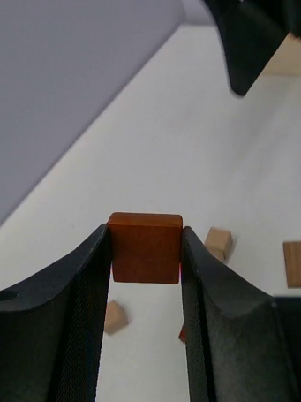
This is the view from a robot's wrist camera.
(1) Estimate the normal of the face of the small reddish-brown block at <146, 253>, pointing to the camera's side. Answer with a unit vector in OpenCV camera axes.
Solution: [-0.02, 0.43, -0.90]
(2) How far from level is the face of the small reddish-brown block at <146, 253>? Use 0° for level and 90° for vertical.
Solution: 64°
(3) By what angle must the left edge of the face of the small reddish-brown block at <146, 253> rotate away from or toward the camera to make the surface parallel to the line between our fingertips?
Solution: Turn it 1° away from the camera
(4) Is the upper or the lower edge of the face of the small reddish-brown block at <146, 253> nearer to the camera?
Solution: Upper
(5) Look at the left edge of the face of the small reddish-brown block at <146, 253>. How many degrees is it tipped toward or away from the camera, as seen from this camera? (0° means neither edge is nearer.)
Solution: 2° away
